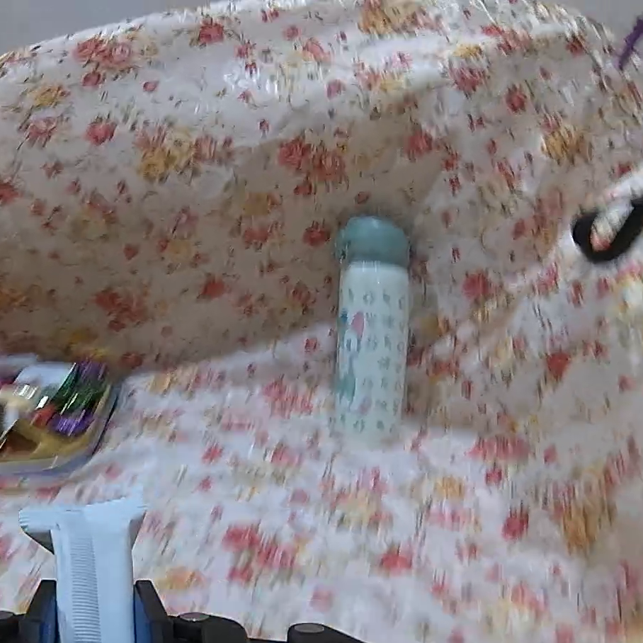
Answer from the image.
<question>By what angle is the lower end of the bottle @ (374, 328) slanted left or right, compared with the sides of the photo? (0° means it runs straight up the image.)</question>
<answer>Left by 2°</answer>
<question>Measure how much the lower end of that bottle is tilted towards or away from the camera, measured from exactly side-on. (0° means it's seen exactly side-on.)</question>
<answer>Towards the camera by 2°</answer>
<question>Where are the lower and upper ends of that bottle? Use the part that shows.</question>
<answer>(366, 439) and (375, 217)</answer>
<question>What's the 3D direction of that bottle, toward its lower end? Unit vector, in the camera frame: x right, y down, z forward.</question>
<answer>[-0.06, 1.00, -0.04]</answer>
